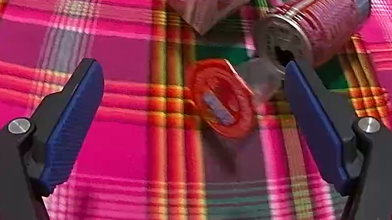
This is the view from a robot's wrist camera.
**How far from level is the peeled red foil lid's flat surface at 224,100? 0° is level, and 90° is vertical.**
75°

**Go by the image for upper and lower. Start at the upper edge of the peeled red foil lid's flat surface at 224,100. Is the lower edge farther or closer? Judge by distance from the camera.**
farther

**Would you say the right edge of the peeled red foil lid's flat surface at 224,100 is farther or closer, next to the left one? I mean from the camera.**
closer

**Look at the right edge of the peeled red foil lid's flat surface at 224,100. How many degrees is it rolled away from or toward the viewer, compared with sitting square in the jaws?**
46° toward the viewer

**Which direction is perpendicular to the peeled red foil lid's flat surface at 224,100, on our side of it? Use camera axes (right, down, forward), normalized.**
x=-0.71, y=0.40, z=-0.58

